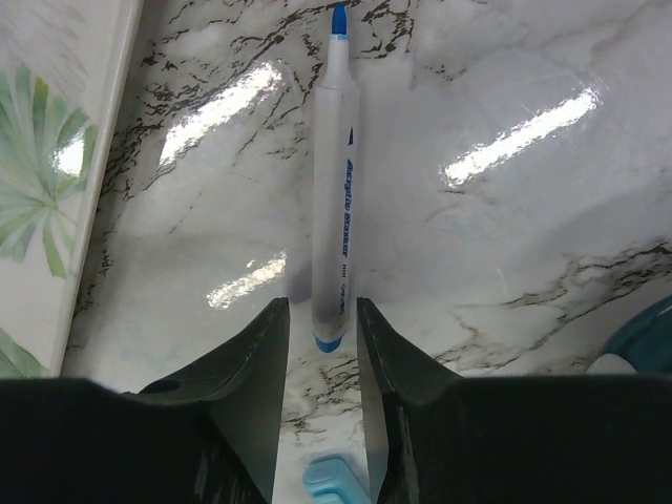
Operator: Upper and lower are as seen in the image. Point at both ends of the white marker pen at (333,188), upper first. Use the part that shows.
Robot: (339,3) and (328,352)
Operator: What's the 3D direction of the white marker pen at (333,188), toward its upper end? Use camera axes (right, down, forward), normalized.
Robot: (0.03, -0.91, -0.41)
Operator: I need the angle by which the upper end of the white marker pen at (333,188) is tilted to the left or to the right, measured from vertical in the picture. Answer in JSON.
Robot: {"direction": "right", "degrees": 2}
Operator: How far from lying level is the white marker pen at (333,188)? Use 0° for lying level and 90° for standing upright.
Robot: 3°
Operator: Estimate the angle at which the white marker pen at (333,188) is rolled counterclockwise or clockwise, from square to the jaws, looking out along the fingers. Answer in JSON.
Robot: {"direction": "CW", "degrees": 3}
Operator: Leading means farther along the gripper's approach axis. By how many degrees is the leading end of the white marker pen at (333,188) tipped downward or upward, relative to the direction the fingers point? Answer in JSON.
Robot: {"direction": "up", "degrees": 64}
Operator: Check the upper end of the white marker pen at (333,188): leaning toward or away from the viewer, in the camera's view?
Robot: toward
